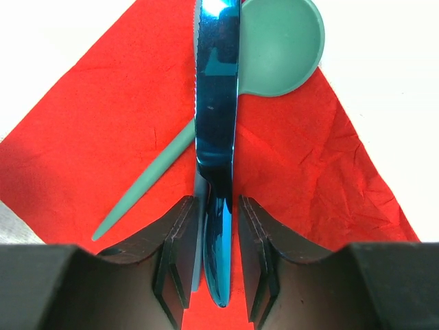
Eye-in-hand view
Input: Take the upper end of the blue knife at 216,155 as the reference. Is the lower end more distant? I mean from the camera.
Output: yep
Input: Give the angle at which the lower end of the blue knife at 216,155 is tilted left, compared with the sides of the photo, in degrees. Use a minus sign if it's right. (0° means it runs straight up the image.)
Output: 0
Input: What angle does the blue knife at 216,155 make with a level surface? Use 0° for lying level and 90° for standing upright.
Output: 5°
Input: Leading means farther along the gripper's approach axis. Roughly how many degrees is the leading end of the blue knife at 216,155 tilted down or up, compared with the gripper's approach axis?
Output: 66° up
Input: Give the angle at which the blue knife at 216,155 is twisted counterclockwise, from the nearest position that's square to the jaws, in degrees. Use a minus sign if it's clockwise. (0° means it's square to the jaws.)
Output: 1
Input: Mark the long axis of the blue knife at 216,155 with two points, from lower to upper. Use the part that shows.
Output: 217,306 and 215,0
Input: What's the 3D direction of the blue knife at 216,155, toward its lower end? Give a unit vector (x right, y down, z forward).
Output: [0.00, 0.90, 0.43]
